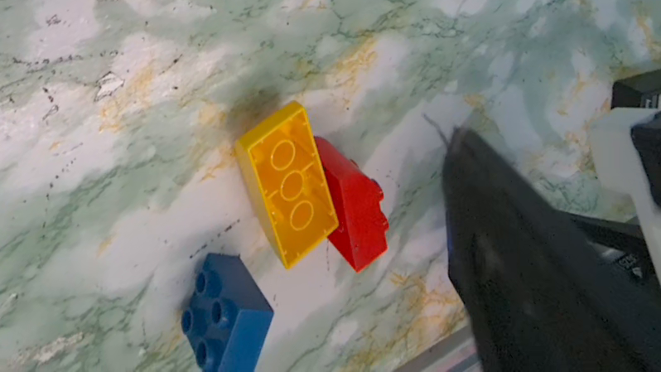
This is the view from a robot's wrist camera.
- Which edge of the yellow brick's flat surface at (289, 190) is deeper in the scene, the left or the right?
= right
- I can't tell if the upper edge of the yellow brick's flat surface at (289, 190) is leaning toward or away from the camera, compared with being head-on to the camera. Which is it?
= toward
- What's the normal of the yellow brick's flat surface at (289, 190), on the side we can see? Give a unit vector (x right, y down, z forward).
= (0.59, 0.46, -0.66)
